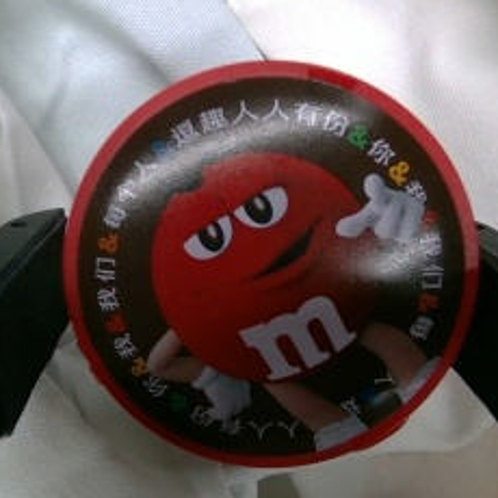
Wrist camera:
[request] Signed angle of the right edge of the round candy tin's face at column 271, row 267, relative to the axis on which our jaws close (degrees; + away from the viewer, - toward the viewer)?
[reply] -2
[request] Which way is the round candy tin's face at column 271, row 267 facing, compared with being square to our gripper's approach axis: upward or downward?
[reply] upward
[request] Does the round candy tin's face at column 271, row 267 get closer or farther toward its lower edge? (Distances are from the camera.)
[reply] farther
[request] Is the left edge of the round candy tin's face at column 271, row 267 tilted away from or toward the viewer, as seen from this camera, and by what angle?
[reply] 6° toward the viewer
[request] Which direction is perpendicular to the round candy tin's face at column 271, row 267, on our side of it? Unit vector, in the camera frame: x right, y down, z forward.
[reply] (0.05, 0.14, -0.99)
